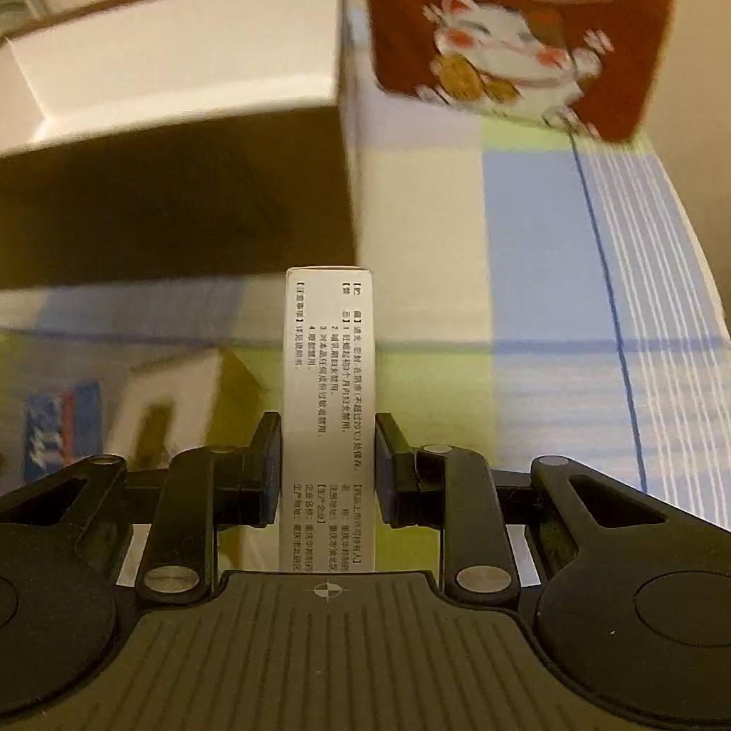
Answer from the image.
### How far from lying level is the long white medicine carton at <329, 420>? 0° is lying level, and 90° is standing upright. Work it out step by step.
Ends: lower <326, 572>; upper <331, 267>
Axis, upper to lower (right, down, forward): (0.01, 0.96, -0.27)
Up: (-0.06, -0.50, -0.86)
Result: 15°

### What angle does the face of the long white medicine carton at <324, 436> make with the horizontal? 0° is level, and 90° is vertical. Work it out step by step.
Normal (right, down, forward): (0.08, -0.26, -0.96)
Up: (-0.06, -0.50, -0.86)
Result: 17°

